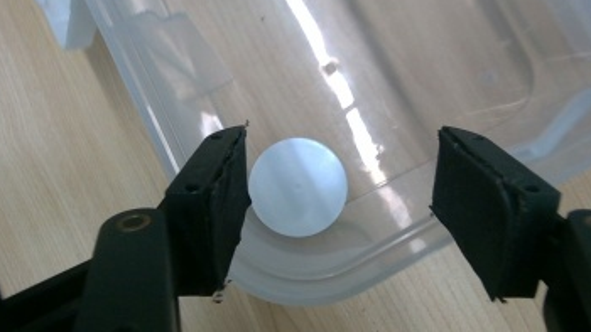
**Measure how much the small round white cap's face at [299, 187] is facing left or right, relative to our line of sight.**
0°

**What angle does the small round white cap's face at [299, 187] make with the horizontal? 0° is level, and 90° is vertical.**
5°

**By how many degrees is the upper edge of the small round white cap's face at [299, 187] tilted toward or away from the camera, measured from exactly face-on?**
0°

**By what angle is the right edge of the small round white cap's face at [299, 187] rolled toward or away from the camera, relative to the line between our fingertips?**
1° away

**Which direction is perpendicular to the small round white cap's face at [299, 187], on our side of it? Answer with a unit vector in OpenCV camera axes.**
[-0.01, -0.07, -1.00]

